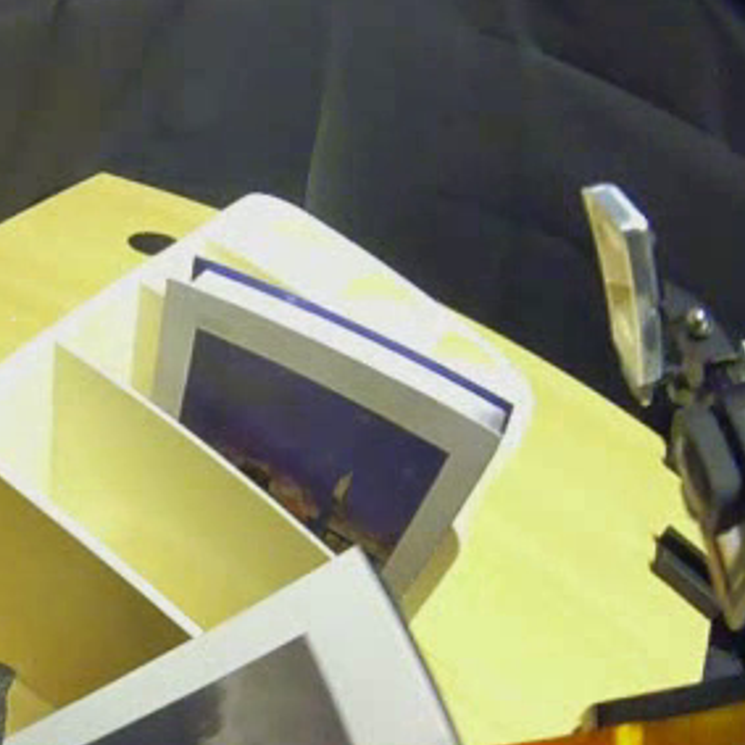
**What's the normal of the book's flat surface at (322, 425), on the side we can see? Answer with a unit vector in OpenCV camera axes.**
(-0.31, 0.44, -0.84)

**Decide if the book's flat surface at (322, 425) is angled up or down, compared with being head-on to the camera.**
down

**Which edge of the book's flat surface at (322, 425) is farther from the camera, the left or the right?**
left

